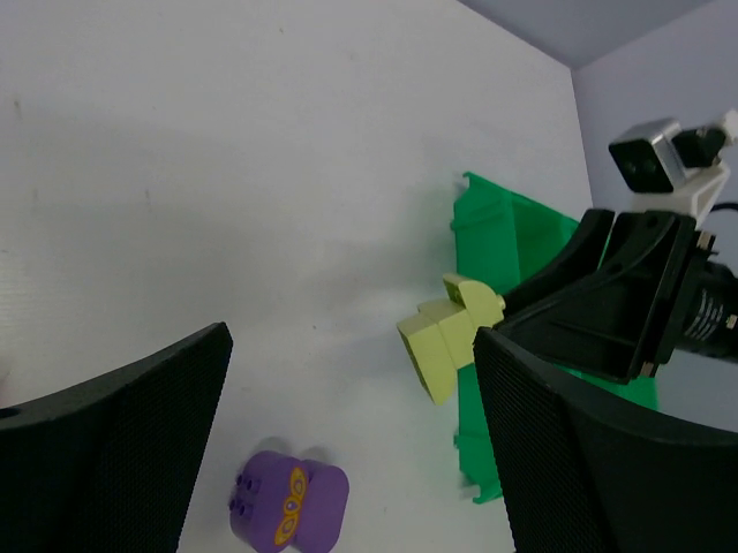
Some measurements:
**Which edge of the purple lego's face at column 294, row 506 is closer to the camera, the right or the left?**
left

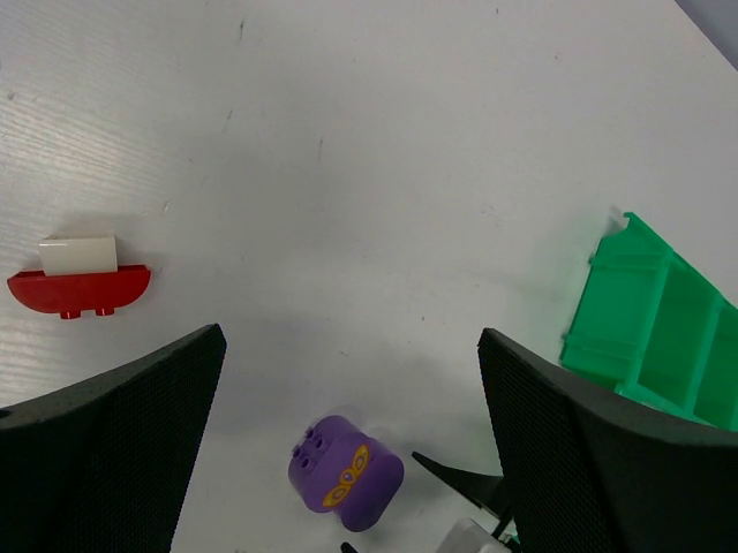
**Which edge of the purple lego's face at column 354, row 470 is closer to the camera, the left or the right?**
left

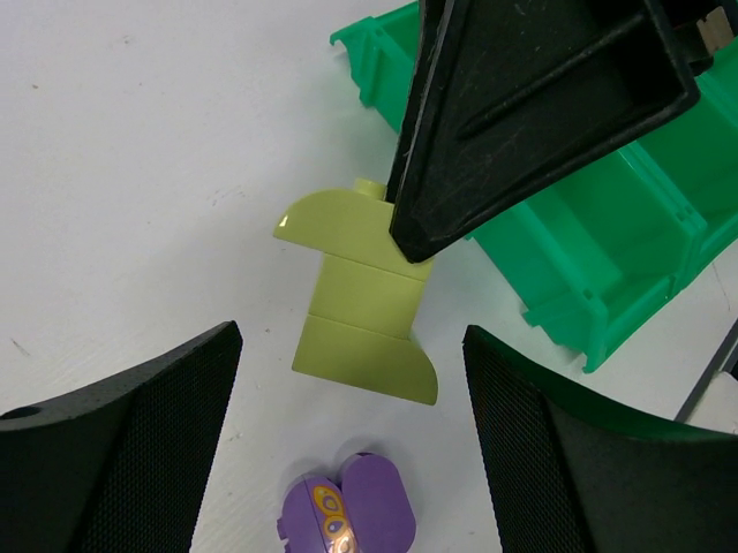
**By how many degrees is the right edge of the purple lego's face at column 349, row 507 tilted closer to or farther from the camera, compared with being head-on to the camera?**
farther by 9°

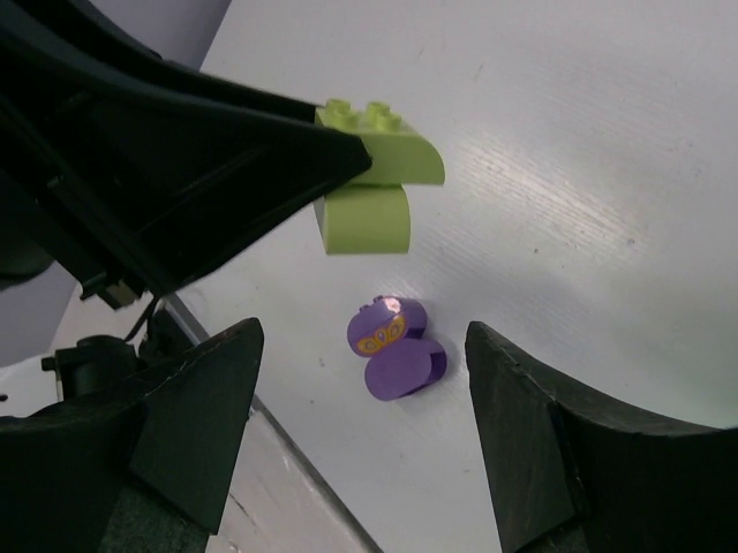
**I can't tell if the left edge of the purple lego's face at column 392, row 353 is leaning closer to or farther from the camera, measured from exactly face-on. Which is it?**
farther

